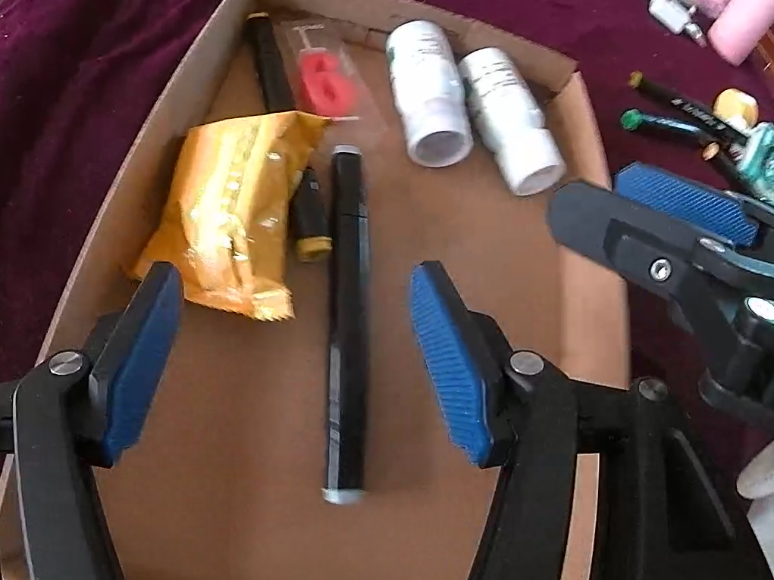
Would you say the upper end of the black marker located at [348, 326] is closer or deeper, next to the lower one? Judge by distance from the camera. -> deeper
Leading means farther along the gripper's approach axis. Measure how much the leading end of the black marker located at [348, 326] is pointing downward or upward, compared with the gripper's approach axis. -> up by 40°
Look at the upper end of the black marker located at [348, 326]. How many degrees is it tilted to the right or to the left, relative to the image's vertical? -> right by 1°
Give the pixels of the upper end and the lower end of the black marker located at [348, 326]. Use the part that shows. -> [347, 145] and [343, 503]
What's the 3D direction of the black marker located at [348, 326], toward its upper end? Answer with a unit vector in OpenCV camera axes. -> [-0.04, -0.95, 0.31]
